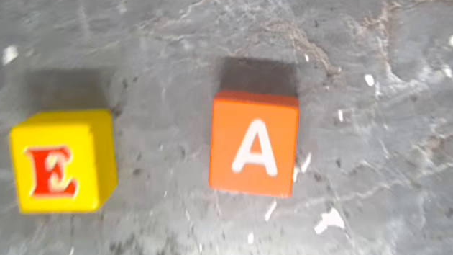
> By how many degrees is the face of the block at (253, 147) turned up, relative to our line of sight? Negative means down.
-18
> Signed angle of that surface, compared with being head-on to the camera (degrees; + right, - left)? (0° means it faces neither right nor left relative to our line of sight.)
-6
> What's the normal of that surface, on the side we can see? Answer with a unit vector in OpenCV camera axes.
(-0.16, 0.28, -0.95)
